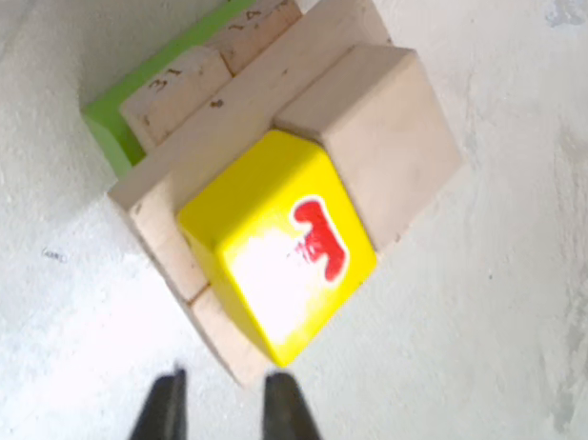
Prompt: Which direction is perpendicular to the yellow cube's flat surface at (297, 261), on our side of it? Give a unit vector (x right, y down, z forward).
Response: [0.52, 0.27, -0.81]

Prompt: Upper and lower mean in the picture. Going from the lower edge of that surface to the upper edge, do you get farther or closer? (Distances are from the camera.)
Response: Closer.

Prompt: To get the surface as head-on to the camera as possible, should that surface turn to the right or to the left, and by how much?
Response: Turn it 33° left.

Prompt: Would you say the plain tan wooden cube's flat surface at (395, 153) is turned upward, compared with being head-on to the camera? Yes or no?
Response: No.

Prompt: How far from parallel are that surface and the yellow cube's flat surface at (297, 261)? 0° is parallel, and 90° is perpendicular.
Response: 2°.

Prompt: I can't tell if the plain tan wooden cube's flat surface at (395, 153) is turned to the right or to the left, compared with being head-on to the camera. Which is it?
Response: Right.

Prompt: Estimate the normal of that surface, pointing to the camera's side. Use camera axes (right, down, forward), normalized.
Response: [0.54, 0.27, -0.80]

